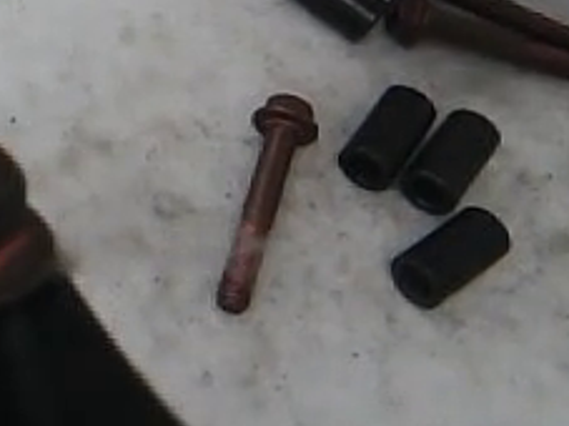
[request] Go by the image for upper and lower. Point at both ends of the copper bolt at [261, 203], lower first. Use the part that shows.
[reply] [228, 312] and [295, 95]
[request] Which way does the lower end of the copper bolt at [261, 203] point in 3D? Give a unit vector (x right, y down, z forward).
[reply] (-0.27, 0.85, -0.46)
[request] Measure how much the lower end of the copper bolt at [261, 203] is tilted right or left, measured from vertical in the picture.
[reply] 17° left.
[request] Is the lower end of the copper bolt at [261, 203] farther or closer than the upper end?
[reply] Closer.
